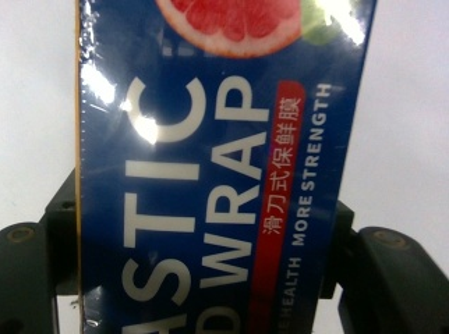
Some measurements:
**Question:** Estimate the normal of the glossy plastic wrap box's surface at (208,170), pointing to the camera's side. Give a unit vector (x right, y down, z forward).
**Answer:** x=0.23, y=0.27, z=-0.94

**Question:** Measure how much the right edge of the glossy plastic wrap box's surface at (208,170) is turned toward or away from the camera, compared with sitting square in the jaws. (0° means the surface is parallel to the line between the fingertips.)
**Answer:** 0 degrees

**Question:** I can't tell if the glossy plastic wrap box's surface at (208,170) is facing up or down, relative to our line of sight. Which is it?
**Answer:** down

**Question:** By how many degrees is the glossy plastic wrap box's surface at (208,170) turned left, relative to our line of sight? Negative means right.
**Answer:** -11

